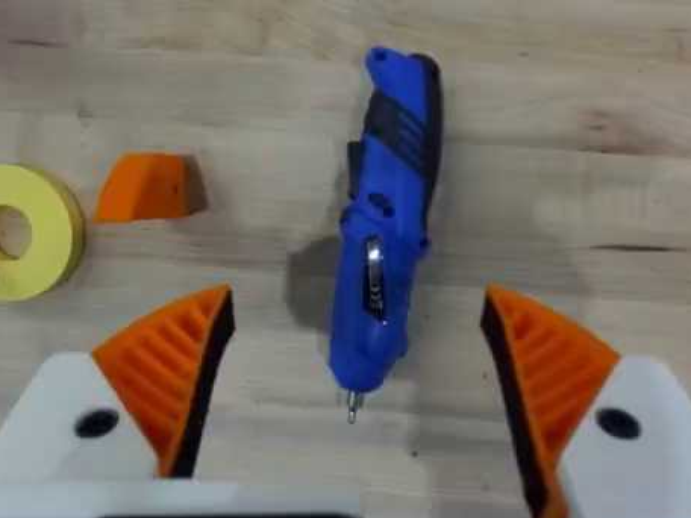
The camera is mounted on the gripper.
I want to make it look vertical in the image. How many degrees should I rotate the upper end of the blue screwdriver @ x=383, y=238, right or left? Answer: Turn it 9 deg left
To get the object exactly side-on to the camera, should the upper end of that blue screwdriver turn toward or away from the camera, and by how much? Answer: Turn it 4 deg away from the camera
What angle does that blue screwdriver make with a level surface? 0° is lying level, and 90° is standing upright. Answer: 1 deg
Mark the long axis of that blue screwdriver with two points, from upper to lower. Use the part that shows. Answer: x=414, y=51 and x=353, y=417
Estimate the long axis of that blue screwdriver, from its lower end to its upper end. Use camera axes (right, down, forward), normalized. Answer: (0.15, -0.98, -0.11)
